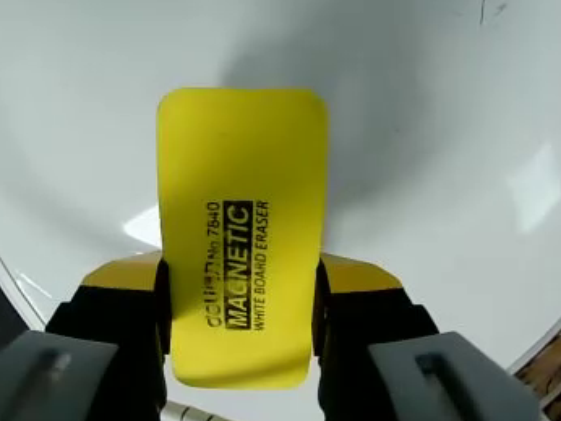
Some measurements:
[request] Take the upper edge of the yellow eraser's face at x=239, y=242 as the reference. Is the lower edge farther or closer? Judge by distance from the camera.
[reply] Farther
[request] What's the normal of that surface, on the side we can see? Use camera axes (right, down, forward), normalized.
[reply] [0.11, 0.27, -0.96]
